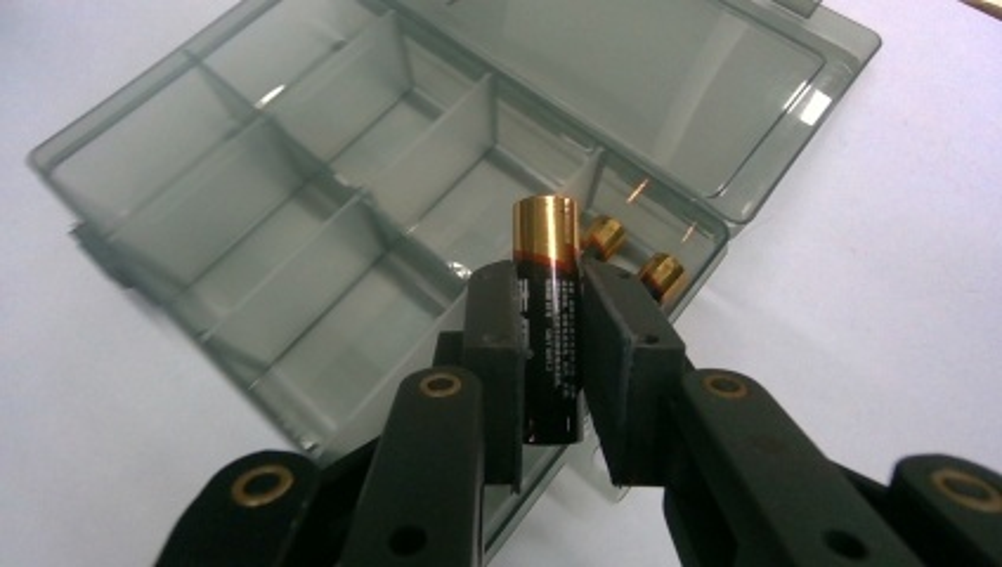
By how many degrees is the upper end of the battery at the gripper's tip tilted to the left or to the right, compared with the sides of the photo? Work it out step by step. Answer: Ends: upper x=546, y=196; lower x=555, y=443
Result: left by 2°
